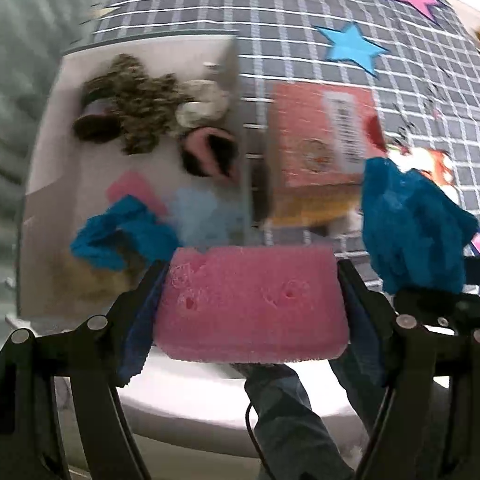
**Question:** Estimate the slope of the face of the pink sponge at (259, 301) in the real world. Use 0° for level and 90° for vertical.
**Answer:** 35°.

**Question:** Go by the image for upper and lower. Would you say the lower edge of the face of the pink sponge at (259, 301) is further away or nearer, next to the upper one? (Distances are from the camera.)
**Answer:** Nearer.

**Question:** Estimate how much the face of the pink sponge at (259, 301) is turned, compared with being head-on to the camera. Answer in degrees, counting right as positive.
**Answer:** -1

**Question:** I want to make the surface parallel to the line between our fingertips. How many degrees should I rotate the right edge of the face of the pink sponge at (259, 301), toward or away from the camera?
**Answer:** Turn it 3° away from the camera.

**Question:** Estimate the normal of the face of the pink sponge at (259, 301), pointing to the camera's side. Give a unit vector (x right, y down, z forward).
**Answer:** x=-0.06, y=-0.64, z=-0.77

